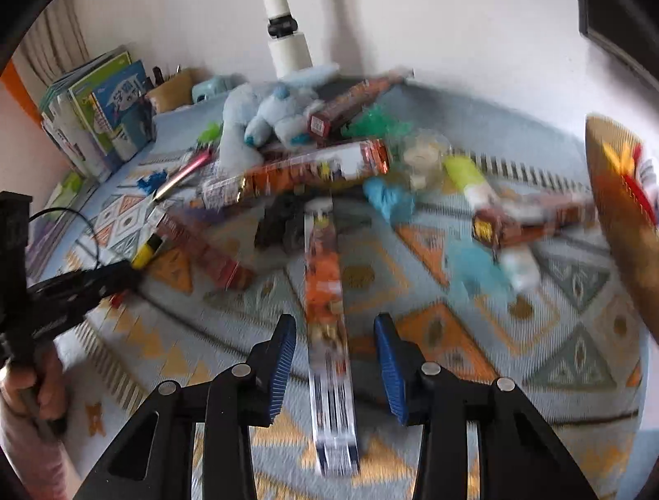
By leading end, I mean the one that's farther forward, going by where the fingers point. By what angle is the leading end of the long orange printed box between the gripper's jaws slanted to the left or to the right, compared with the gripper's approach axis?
left by 5 degrees
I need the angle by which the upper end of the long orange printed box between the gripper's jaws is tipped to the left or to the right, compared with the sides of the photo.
left by 4 degrees
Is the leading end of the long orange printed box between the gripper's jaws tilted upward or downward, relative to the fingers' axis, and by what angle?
up by 36 degrees
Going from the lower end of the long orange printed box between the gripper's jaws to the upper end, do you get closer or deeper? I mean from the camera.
deeper
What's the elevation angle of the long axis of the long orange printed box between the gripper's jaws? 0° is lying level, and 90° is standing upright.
3 degrees
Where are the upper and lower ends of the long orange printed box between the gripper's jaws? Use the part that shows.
(318, 198) and (337, 476)
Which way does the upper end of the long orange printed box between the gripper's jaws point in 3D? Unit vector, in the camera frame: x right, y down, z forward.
[-0.06, -0.76, 0.64]
